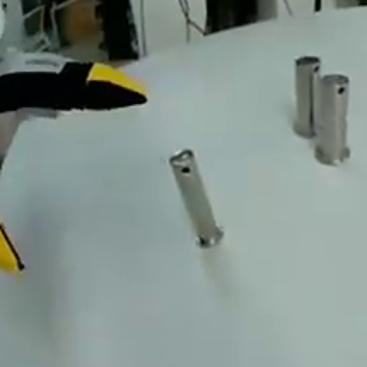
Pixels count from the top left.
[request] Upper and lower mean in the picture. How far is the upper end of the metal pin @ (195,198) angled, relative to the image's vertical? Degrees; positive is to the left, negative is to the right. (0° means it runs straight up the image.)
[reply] 19
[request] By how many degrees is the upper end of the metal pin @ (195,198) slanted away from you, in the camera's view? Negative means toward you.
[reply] -39
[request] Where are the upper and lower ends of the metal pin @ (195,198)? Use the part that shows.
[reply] (180,151) and (212,245)
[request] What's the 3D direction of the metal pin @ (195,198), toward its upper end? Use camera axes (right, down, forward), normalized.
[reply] x=-0.29, y=-0.76, z=-0.58
